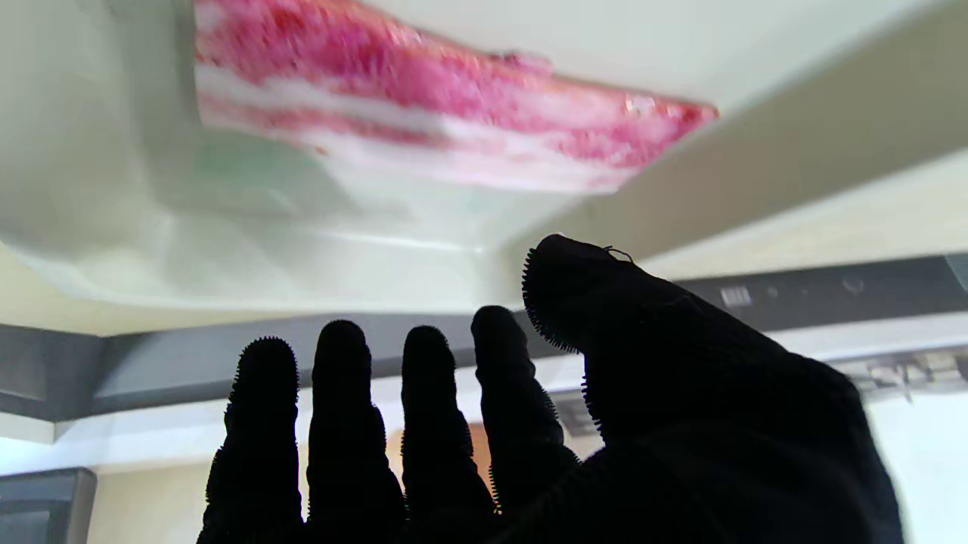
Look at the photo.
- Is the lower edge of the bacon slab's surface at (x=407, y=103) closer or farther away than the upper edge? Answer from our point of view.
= Farther away.
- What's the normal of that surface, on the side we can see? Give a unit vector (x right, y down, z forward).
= (0.04, 0.96, -0.29)
